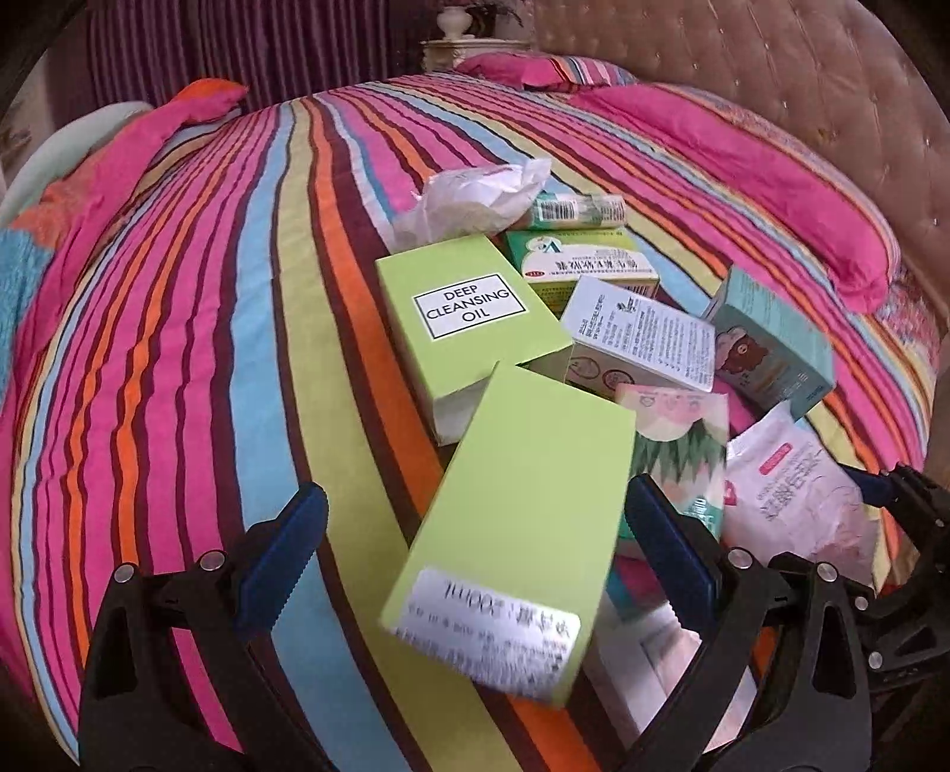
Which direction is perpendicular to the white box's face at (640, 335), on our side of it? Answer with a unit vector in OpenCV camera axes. x=-0.01, y=-0.55, z=-0.83
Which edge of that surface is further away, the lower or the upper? the upper edge
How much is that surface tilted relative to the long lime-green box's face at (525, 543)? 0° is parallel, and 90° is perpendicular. 6°
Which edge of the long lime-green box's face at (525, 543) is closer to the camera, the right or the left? the left edge
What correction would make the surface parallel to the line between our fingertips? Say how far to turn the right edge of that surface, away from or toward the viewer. turn it 4° toward the viewer
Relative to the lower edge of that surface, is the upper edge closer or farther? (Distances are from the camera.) farther
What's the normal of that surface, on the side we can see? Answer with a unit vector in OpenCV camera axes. x=0.08, y=-0.58, z=-0.81
